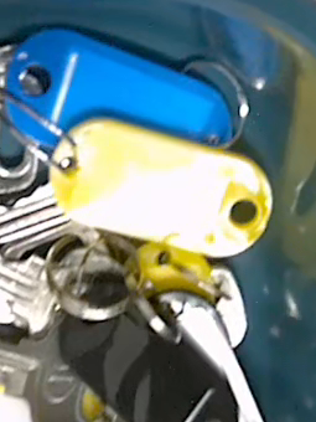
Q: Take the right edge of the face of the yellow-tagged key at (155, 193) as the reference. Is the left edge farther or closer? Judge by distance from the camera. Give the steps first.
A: Normal (right, down, forward): (0.24, 0.18, -0.95)
Result: closer
